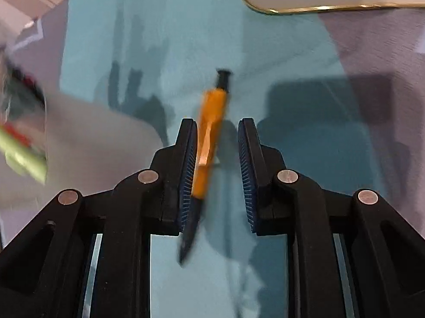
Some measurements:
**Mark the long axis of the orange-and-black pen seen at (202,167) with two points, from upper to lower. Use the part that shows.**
(220,69) and (184,263)

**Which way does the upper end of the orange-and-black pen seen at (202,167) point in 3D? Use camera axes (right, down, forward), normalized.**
x=0.18, y=-0.98, z=-0.11

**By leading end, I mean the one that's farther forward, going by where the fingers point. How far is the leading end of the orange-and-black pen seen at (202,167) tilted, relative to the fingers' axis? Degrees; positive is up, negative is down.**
60

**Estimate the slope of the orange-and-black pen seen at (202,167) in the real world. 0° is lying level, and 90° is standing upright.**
3°

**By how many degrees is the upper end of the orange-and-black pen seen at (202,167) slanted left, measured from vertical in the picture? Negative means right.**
-10

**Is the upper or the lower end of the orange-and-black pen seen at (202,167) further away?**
the lower end

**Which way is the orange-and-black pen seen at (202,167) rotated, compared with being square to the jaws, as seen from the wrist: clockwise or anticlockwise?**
clockwise

